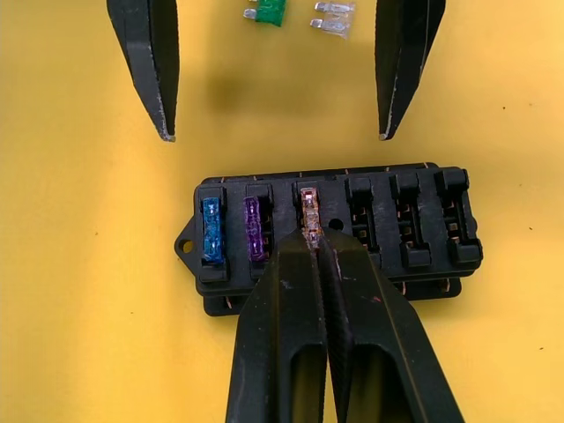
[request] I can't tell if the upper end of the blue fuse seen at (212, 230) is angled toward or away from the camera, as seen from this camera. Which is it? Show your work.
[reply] Ends: upper (211, 197); lower (213, 263)
Axis, lower to upper (right, down, forward): x=-0.09, y=-0.94, z=0.32
Result: Away.
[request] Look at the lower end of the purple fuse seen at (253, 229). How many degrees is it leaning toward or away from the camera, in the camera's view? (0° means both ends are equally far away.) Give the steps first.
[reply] Ends: lower (257, 261); upper (250, 196)
Axis, upper to lower (right, down, forward): x=0.12, y=0.95, z=-0.27
Result: 14° toward.
